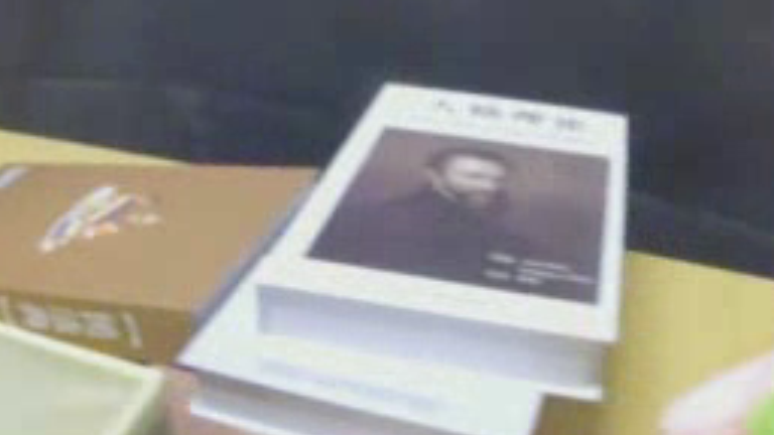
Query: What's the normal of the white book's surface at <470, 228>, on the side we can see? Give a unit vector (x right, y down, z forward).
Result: x=0.04, y=-0.86, z=-0.50
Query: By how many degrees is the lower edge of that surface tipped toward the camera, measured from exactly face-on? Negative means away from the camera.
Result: 59
